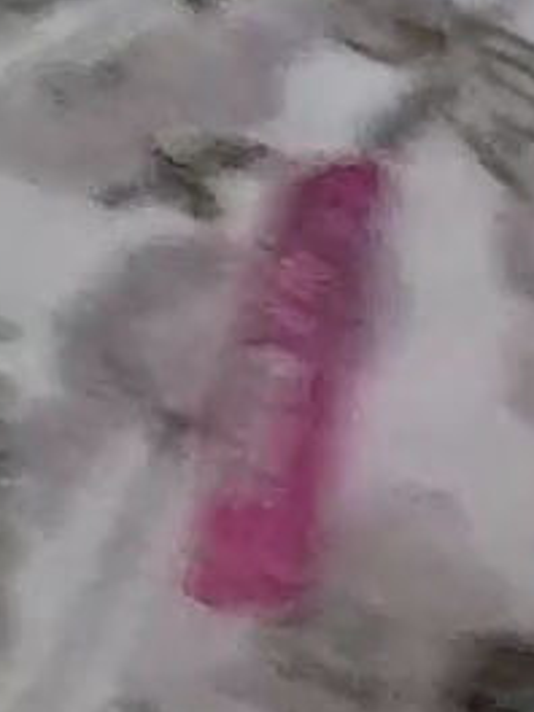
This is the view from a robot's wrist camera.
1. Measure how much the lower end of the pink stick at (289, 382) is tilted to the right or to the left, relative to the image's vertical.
left by 12 degrees
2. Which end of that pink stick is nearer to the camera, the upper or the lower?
lower
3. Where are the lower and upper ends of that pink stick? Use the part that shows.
(247, 616) and (342, 151)
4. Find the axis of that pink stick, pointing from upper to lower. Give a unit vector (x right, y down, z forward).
(-0.16, 0.81, -0.57)
